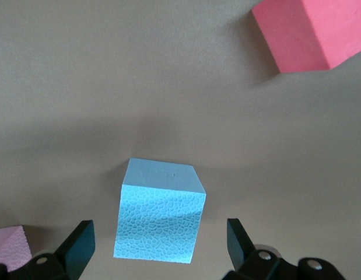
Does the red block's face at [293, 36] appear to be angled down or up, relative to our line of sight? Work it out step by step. Normal (right, down, forward): x=-0.84, y=0.54, z=0.02
Result: down
